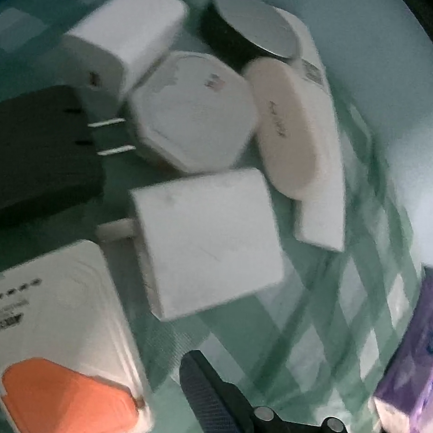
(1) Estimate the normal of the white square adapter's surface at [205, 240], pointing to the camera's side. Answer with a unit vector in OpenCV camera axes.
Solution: [0.46, -0.08, -0.89]
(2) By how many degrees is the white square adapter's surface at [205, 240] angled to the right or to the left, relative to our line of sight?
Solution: to the right by 25°
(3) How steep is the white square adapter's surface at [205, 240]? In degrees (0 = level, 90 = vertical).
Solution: 1°
